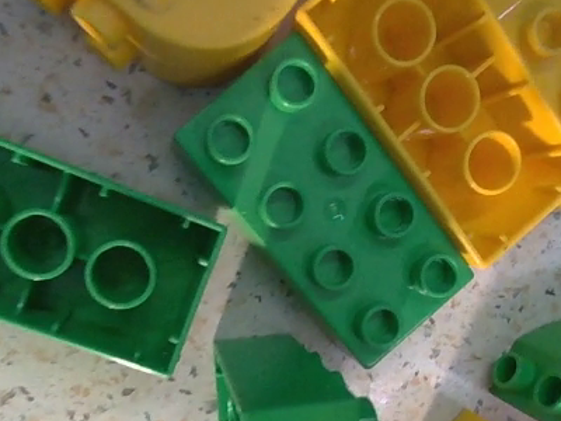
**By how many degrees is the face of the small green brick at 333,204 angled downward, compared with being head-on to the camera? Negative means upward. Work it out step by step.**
Normal (right, down, forward): x=0.20, y=0.04, z=-0.98
Result: 2

